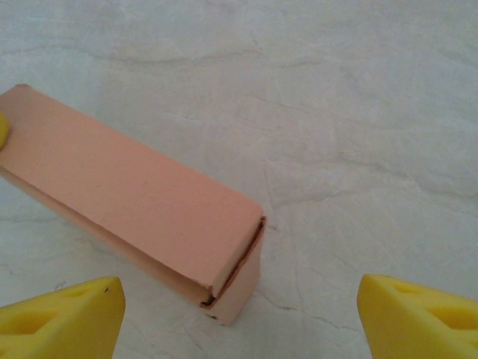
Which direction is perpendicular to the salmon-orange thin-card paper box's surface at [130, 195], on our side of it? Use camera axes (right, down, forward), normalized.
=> [-0.02, -0.48, -0.88]
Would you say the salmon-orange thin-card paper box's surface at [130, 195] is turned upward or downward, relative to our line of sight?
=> Up
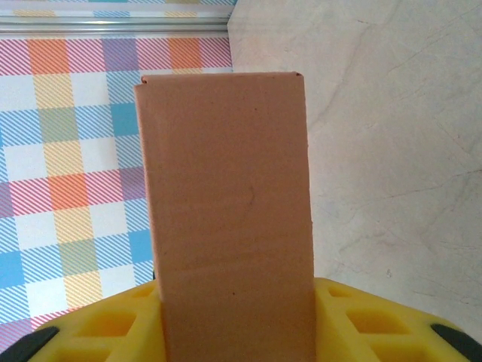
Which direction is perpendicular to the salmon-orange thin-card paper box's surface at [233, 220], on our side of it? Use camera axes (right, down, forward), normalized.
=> [0.15, 0.10, -0.98]
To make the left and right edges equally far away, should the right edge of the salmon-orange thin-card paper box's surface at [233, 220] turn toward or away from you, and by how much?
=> Turn it 7° toward me
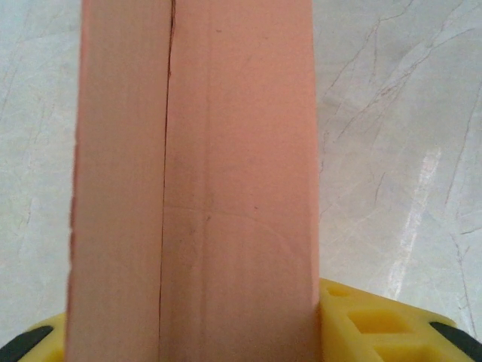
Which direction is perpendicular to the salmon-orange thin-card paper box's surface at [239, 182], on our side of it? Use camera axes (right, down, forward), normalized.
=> [0.05, -0.12, -0.99]
